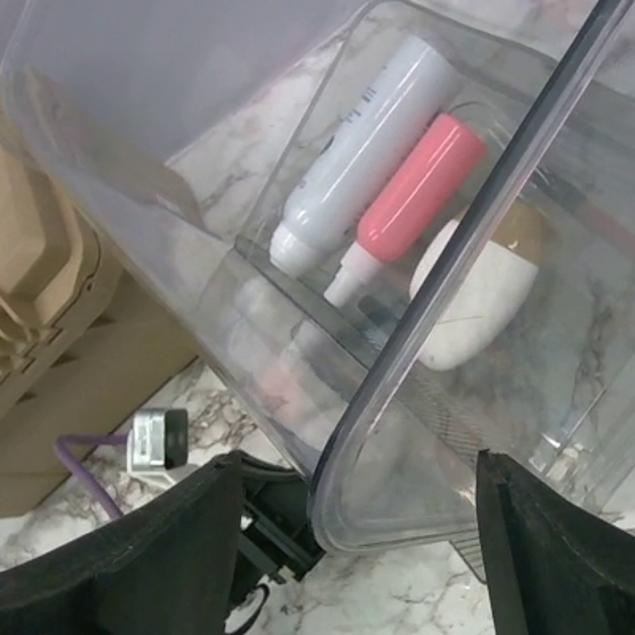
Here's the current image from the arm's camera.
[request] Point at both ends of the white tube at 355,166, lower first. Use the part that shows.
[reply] 284,272 and 433,50
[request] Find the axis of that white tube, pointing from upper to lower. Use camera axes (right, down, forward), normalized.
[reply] [-0.56, 0.81, 0.18]
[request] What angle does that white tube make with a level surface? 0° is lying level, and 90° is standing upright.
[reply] 1 deg
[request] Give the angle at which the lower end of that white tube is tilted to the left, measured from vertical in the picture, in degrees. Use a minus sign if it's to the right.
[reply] 34
